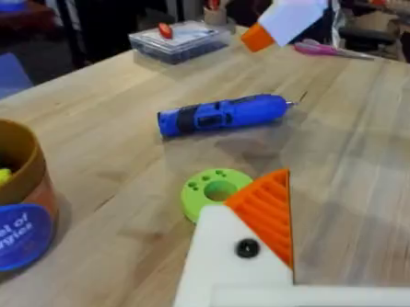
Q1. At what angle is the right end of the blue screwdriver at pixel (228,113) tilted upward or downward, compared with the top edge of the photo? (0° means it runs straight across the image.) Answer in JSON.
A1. {"direction": "up", "degrees": 10}

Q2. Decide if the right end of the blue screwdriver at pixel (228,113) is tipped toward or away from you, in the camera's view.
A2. away

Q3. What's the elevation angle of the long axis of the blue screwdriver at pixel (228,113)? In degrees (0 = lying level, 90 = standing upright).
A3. 3°

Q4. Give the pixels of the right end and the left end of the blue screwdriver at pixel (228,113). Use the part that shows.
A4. (294,102) and (158,125)

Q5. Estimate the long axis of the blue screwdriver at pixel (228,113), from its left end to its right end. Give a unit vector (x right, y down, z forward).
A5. (0.97, -0.21, 0.10)

